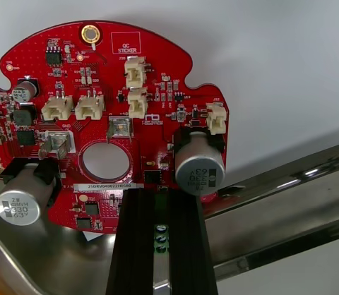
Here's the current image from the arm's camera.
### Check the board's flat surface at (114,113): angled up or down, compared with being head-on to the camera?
down

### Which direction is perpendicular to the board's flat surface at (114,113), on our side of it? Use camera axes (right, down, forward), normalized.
[0.04, 0.56, -0.83]

